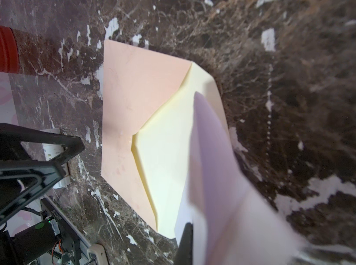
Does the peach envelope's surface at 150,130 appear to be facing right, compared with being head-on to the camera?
No.
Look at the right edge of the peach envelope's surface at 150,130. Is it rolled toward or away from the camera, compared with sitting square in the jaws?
Toward the camera.
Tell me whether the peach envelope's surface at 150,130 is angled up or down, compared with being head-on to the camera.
Down.
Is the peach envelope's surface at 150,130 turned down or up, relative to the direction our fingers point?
Up.
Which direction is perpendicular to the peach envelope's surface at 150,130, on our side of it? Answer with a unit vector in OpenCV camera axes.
x=-0.61, y=0.16, z=-0.77
